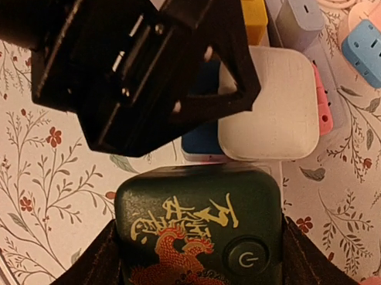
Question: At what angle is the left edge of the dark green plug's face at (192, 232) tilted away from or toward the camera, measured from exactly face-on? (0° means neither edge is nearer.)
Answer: 5 deg away.

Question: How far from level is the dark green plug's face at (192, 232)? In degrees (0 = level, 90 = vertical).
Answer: 8 deg.

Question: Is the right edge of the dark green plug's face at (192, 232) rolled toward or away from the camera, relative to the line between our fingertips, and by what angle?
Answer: 3 deg toward.

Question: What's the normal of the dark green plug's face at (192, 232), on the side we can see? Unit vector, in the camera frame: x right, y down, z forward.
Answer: [-0.10, -0.03, -0.99]

